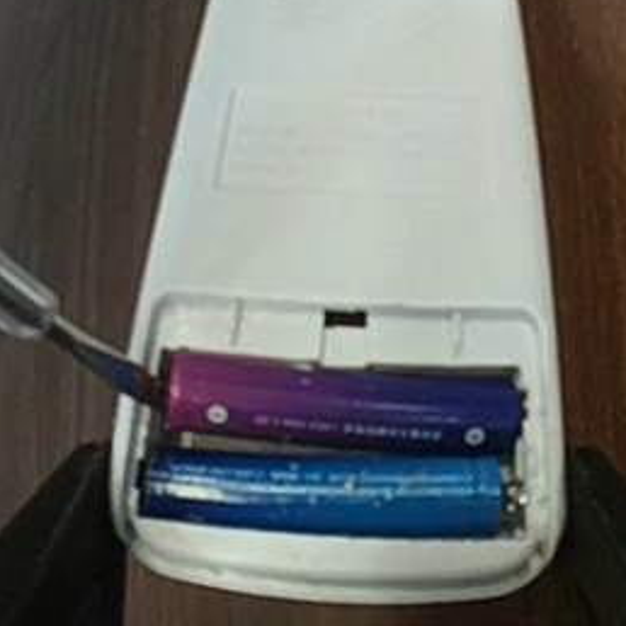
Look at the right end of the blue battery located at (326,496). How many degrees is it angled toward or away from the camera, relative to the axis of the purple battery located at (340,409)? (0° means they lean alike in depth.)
0°
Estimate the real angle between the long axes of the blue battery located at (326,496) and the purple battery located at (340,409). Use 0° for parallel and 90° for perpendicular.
2°
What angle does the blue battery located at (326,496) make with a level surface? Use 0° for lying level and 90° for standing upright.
37°
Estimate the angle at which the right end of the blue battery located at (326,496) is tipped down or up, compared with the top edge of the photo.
3° down
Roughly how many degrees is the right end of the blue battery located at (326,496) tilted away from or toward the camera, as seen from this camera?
1° toward
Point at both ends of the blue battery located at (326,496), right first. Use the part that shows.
(511,499) and (142,480)
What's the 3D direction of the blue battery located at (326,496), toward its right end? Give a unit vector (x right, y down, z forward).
[1.00, 0.05, -0.05]
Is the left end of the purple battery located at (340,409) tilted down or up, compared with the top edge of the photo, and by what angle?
5° up
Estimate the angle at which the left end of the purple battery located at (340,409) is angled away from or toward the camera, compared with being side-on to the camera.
0°
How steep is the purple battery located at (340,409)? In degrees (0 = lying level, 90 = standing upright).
37°
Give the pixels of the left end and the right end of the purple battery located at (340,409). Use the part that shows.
(160,389) and (521,418)
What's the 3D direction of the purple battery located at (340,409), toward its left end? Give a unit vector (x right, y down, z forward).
[-0.99, -0.09, 0.05]
